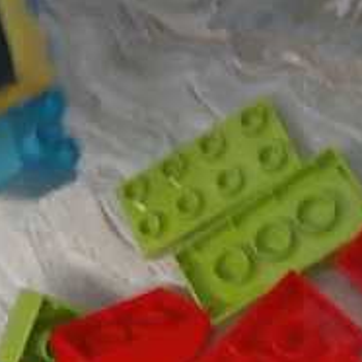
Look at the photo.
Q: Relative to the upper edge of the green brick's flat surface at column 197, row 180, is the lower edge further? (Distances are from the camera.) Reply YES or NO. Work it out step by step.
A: Normal (right, down, forward): (-0.35, -0.37, -0.86)
Result: NO
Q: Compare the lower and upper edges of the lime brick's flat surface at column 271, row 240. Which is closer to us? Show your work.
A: Normal (right, down, forward): (-0.35, -0.35, -0.87)
Result: The lower edge.
